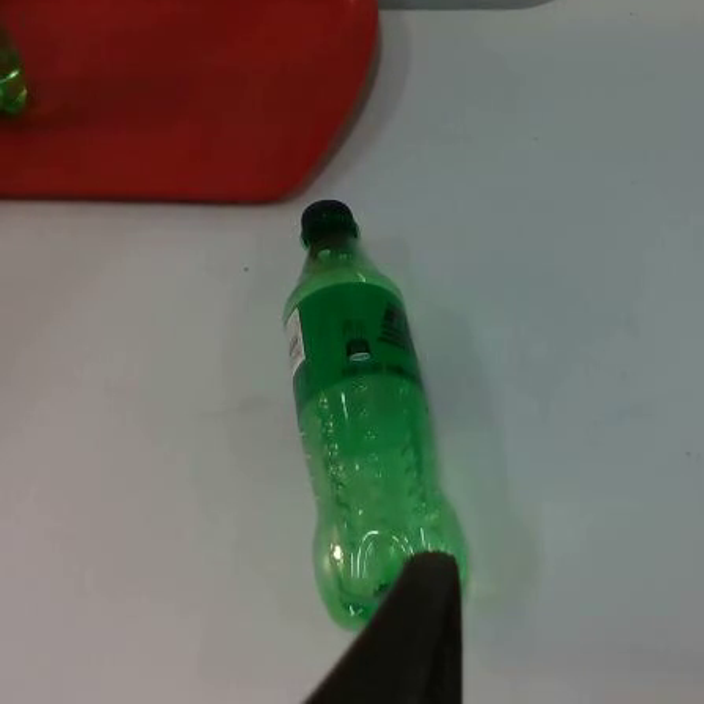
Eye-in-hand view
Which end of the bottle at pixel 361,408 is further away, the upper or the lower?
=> The upper end.
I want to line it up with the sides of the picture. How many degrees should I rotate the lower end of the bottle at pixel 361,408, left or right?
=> Turn it left by 9°.
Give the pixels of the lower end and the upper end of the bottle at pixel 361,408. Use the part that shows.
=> 393,620 and 328,200
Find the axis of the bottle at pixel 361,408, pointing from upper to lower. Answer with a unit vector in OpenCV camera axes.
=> (0.11, 0.69, -0.71)
